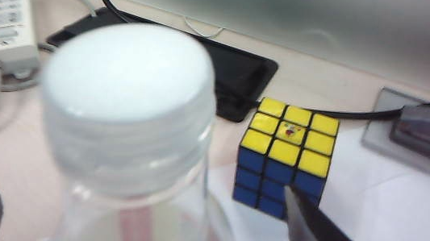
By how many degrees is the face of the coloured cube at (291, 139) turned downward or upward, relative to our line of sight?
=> up by 43 degrees
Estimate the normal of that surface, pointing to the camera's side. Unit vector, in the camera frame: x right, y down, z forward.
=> x=0.06, y=-0.70, z=-0.71
